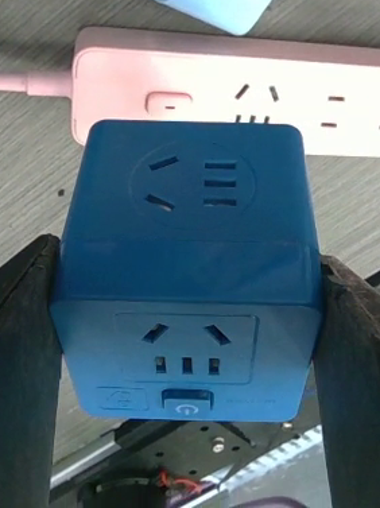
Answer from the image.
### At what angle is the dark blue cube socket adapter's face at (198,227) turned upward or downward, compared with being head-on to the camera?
39 degrees up

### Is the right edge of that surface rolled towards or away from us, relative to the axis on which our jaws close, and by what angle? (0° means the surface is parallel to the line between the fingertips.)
0 degrees

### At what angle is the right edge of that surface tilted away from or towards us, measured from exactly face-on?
0 degrees

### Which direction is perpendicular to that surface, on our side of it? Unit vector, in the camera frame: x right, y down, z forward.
x=-0.02, y=-0.59, z=-0.80

